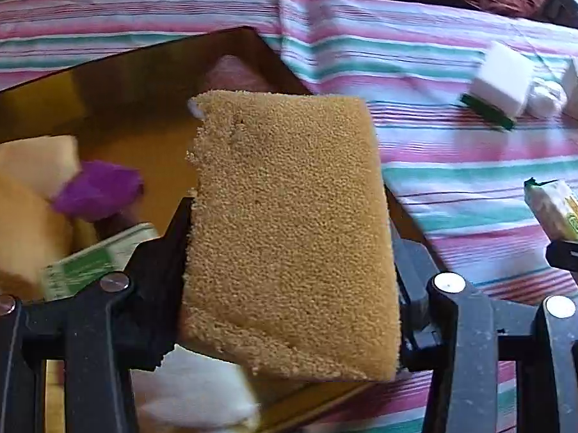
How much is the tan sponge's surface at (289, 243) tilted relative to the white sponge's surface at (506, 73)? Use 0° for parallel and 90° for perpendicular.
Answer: 7°
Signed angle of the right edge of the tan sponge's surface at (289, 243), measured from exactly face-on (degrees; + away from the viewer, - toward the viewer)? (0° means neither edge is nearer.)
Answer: 1
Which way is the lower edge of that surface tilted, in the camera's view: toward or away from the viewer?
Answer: toward
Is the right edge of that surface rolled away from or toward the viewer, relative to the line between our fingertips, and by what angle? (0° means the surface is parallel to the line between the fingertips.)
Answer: 1° toward
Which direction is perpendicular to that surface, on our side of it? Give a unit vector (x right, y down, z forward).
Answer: [0.02, -0.44, -0.90]
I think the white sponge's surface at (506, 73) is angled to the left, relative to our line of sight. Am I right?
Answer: no
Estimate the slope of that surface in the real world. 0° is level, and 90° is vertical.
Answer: 4°
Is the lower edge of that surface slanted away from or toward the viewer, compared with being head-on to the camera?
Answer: toward
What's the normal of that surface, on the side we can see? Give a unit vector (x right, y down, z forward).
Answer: [0.12, -0.50, -0.86]
